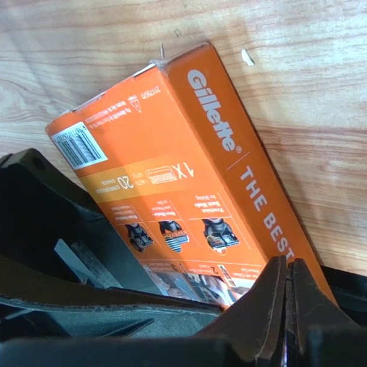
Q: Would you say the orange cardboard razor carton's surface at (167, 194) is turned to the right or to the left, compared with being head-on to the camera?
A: left
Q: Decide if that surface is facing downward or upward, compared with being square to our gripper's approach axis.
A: up
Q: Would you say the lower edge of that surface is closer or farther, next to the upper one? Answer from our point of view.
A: farther
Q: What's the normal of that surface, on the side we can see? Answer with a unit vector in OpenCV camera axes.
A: [-0.64, 0.53, -0.55]
